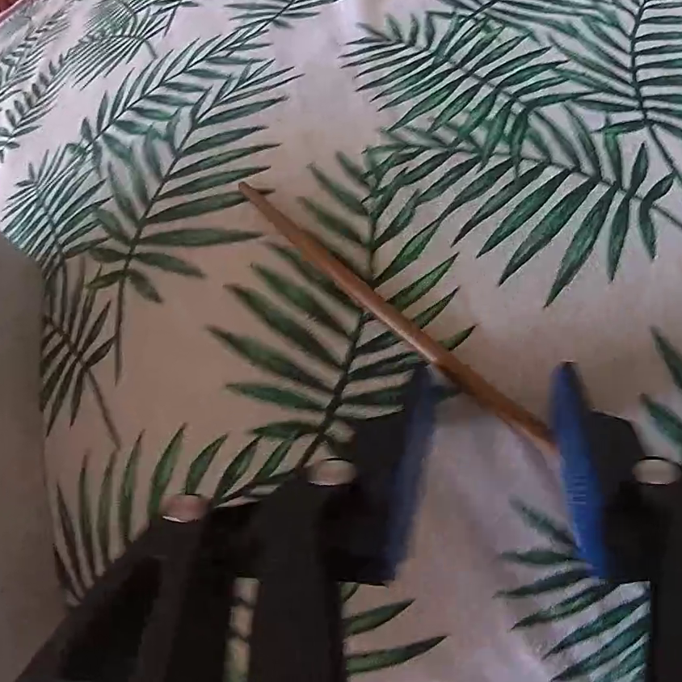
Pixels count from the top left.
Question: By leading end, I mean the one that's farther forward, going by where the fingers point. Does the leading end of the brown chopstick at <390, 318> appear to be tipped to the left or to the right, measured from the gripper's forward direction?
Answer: to the left

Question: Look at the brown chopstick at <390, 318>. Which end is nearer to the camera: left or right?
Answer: the right end

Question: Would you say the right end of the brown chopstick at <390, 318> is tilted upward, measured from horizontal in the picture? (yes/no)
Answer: no

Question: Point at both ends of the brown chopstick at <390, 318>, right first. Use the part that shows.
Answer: <550, 443> and <239, 182>

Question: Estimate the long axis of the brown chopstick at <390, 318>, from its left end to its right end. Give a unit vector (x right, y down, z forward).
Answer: (0.67, 0.61, -0.43)

